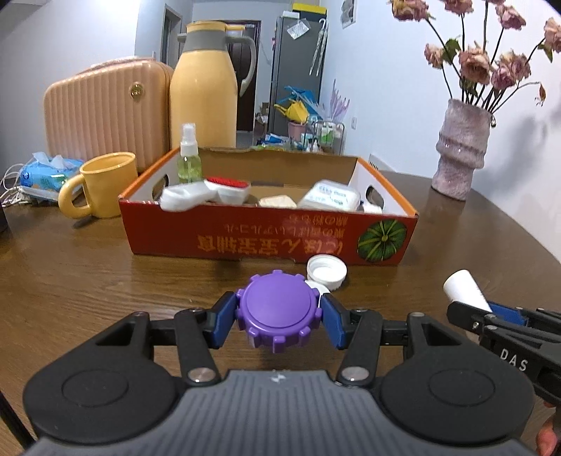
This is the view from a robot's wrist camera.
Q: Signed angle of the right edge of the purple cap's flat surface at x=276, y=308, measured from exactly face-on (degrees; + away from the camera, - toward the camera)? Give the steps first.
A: Normal (right, down, forward): [0.02, -0.76, -0.65]
Result: 1
